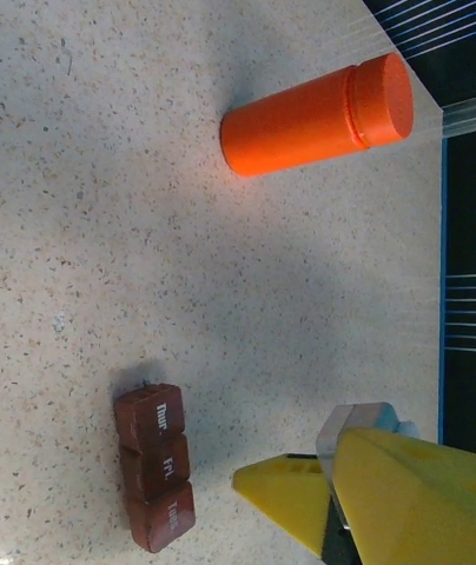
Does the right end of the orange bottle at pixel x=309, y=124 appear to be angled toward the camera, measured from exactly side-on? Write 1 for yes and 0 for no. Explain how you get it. Ends: right x=412, y=92; left x=223, y=150
Axis, left to right (right, down, forward): x=0.83, y=-0.04, z=-0.56
Result: 1
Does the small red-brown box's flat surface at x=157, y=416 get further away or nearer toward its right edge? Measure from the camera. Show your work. Normal (right, down, forward): x=0.80, y=-0.04, z=-0.60
Result: Further away.
